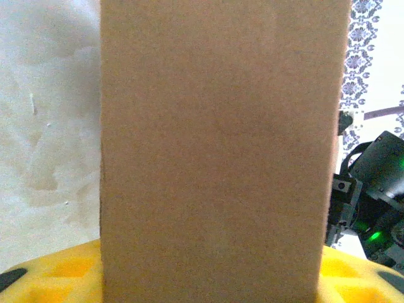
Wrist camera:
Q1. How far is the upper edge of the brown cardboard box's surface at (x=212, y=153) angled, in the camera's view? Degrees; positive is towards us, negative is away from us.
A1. 8

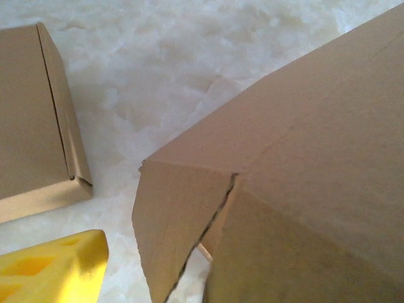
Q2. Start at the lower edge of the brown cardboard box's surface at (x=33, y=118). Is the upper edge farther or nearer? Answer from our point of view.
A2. farther

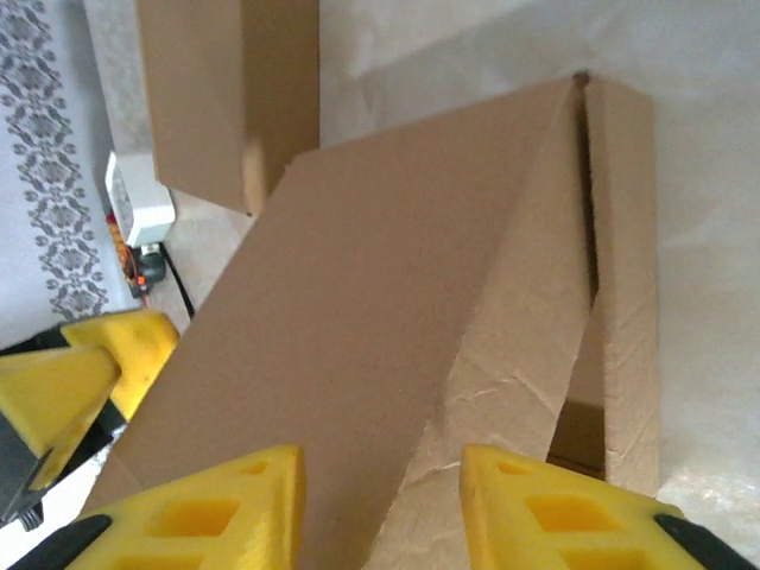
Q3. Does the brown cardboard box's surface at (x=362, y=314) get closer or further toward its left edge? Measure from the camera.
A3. further

